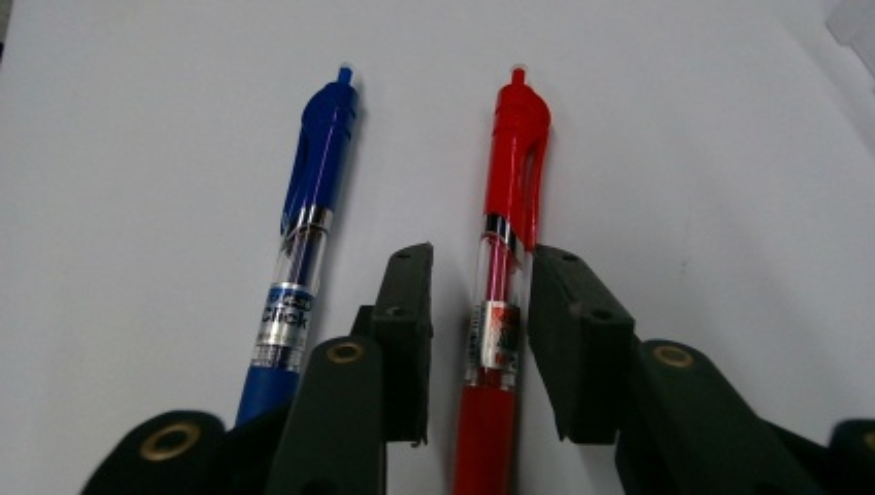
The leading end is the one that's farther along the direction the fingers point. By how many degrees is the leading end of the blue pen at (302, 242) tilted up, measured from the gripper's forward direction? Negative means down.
48
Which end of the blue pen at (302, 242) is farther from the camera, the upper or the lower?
the upper end
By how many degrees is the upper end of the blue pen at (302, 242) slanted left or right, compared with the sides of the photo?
12° right
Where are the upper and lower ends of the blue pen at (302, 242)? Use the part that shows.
(340, 65) and (265, 426)
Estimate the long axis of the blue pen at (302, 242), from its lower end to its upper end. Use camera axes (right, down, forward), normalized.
x=0.07, y=-0.91, z=0.40
